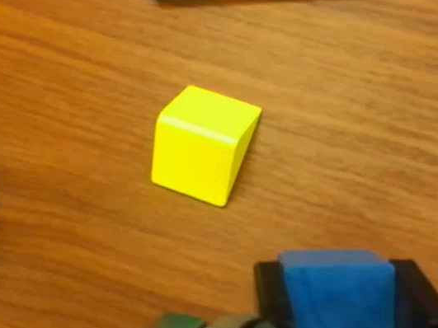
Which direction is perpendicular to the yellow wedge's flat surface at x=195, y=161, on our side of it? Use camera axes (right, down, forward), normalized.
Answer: [-0.37, 0.47, -0.80]
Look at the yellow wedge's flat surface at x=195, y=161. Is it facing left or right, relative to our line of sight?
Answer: left
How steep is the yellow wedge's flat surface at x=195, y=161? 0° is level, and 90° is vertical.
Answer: 46 deg
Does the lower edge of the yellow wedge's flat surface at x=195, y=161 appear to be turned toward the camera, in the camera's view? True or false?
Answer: false
